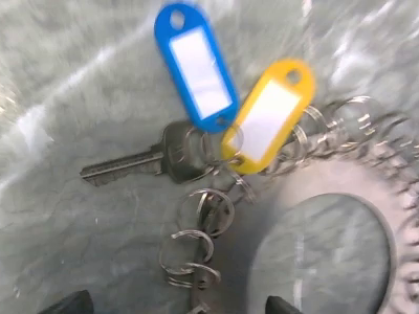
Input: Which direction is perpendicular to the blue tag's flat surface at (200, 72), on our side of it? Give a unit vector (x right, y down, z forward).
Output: (0.38, -0.01, -0.93)
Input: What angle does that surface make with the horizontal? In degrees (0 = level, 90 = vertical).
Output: 2 degrees
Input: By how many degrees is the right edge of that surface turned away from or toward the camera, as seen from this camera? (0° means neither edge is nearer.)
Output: Away from the camera by 21 degrees
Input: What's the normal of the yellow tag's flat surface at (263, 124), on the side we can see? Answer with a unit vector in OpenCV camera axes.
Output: (-0.01, -0.07, -1.00)
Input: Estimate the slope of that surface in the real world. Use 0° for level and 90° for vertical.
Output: 23 degrees
